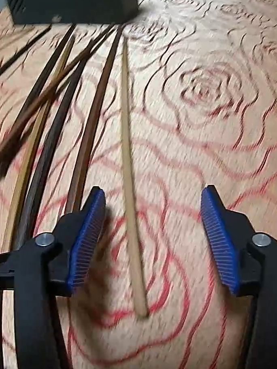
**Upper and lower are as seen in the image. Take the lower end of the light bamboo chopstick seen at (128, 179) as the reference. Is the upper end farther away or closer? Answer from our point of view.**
Farther away

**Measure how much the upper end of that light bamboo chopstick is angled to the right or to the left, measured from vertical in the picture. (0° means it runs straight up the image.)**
Left by 3°

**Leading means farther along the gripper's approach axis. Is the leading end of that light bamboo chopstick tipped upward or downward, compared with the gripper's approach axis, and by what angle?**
Up by 31°

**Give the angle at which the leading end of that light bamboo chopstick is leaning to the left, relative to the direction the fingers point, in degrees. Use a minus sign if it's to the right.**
7

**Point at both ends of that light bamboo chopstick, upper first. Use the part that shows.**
(123, 38) and (140, 318)

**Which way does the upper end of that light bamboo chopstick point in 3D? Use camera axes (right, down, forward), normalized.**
[-0.07, -0.85, 0.53]

